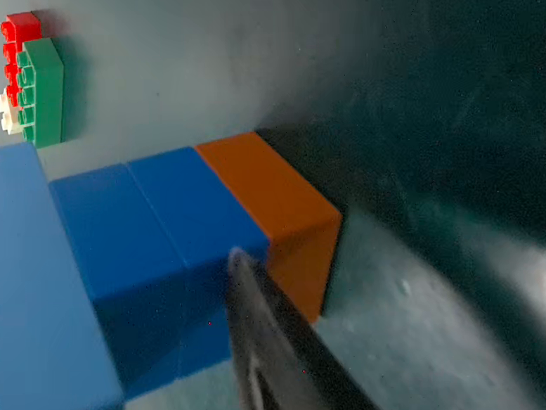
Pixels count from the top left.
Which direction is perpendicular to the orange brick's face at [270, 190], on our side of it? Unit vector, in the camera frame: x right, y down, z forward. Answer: [0.16, -0.73, -0.66]
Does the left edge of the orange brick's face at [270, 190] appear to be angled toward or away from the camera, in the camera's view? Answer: Toward the camera
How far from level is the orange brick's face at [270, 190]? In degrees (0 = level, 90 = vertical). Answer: 84 deg
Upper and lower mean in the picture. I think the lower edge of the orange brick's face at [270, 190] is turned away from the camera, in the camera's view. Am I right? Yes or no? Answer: No
